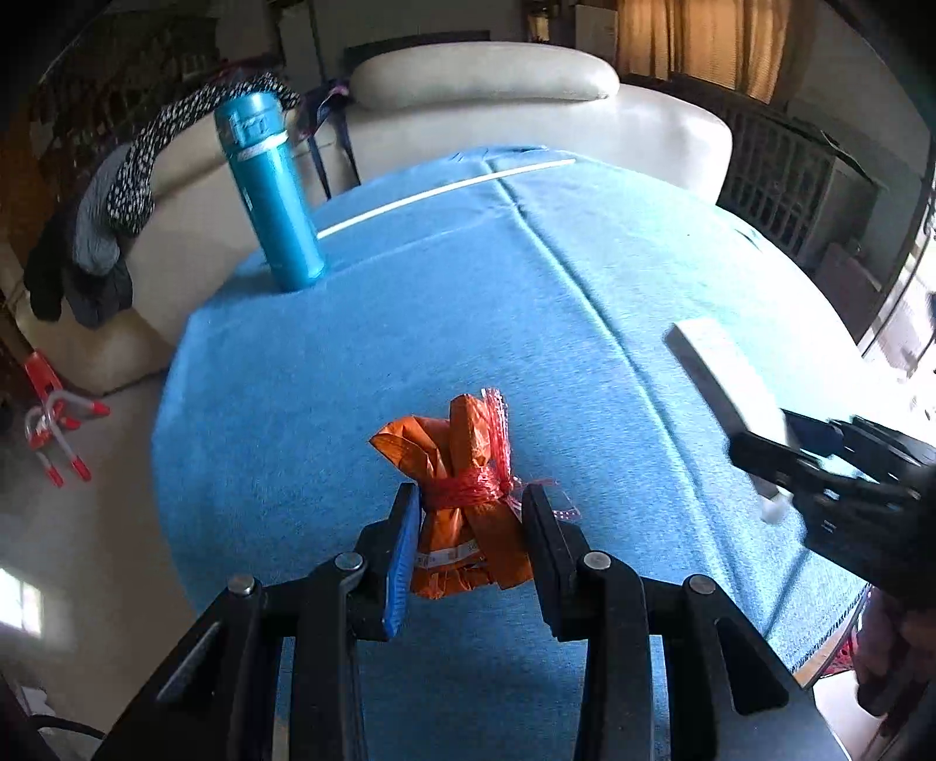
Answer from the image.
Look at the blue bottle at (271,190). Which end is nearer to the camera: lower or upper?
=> Upper
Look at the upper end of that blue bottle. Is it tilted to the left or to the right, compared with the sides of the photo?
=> Left
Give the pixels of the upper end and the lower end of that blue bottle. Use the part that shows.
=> (242,94) and (307,286)
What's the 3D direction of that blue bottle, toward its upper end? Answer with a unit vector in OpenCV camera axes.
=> x=-0.04, y=-0.61, z=-0.79
